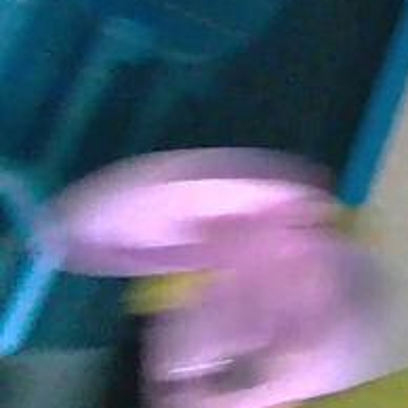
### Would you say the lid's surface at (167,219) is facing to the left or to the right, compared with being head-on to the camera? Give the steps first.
Normal (right, down, forward): (-0.14, 0.81, -0.56)
Result: to the left

